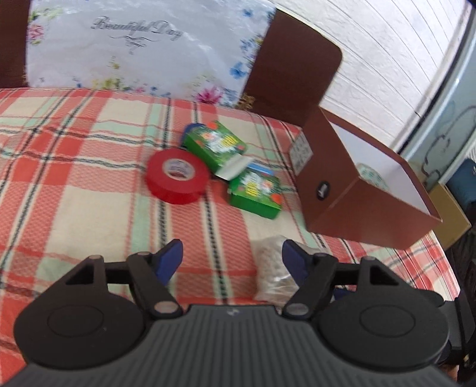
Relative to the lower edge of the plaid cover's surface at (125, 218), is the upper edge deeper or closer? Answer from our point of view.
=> Deeper.
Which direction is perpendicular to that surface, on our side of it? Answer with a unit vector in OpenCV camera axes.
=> (0.38, -0.65, -0.66)
